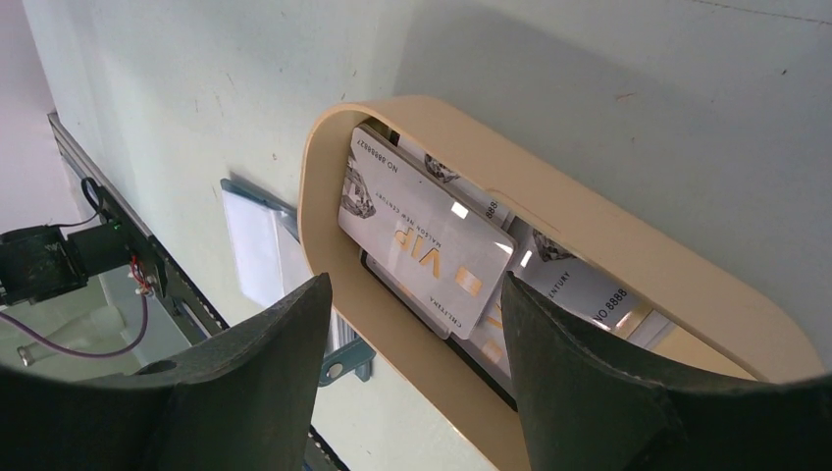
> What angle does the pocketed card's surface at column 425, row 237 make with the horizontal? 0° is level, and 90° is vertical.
1°
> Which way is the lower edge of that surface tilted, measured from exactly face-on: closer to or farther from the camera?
farther
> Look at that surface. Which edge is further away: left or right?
left
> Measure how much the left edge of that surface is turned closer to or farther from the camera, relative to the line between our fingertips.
farther by 41°
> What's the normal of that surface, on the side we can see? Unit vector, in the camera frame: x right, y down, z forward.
x=-0.66, y=0.32, z=-0.68
